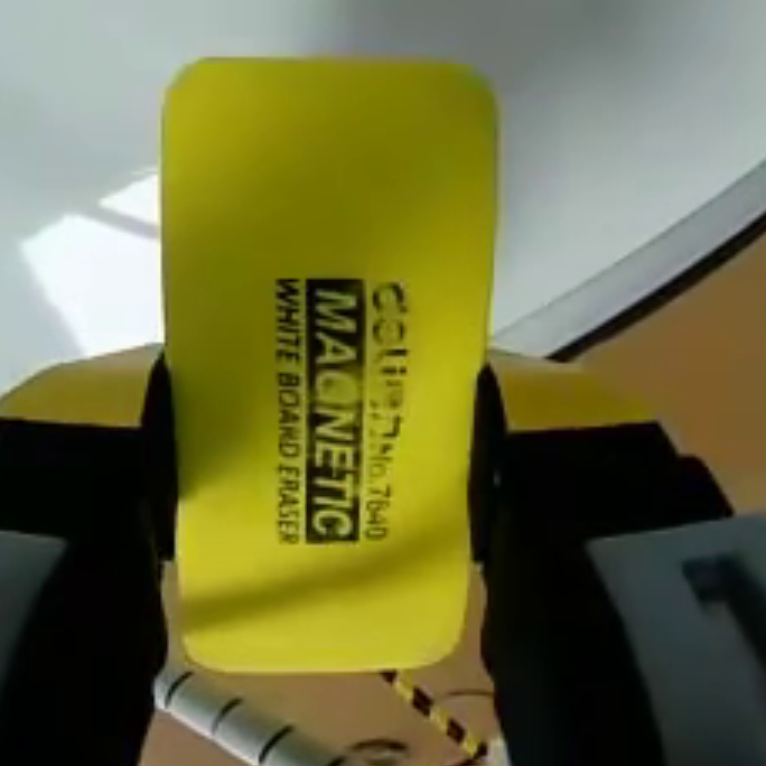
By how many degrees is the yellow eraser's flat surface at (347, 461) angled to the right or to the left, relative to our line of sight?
right by 6 deg

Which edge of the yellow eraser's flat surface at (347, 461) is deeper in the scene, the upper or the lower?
lower

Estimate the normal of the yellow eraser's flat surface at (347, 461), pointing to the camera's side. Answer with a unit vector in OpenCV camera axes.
[0.15, 0.40, -0.91]

